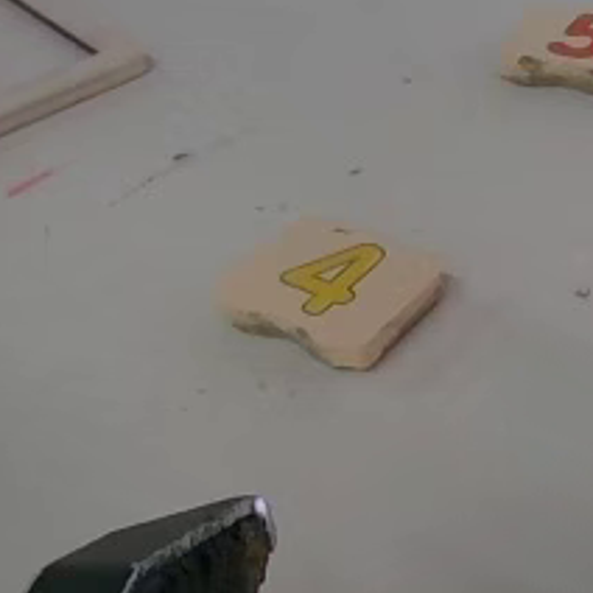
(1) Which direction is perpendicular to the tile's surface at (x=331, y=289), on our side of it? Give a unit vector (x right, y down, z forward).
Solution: [-0.22, -0.75, -0.62]
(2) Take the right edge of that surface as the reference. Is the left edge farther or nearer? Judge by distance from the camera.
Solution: farther
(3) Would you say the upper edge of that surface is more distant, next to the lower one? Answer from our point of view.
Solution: yes
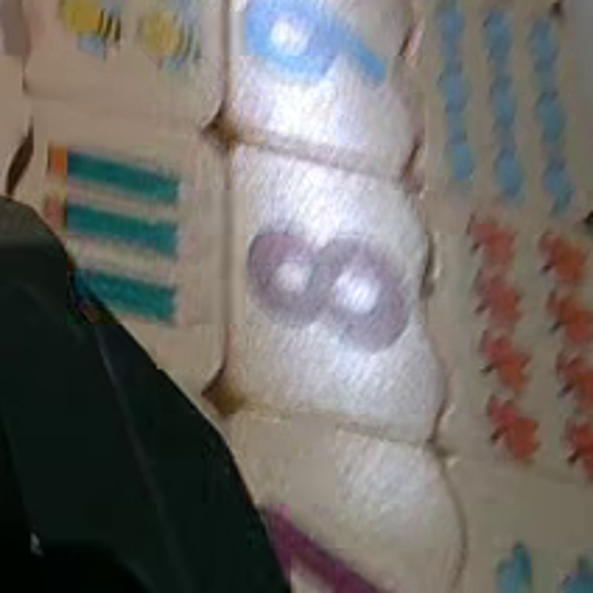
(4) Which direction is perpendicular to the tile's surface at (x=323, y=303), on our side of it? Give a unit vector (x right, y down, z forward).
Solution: [0.51, -0.34, -0.79]
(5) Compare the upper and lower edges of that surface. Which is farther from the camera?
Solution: the upper edge
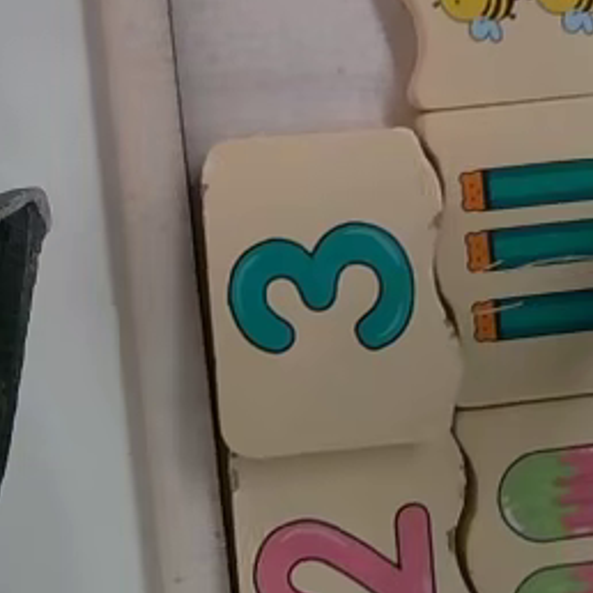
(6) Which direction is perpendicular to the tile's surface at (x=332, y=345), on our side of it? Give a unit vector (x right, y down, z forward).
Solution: [0.04, 0.20, -0.98]
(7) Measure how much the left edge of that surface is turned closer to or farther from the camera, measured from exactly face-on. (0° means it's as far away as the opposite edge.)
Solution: 4 degrees closer to the camera
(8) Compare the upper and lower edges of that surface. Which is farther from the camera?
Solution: the lower edge
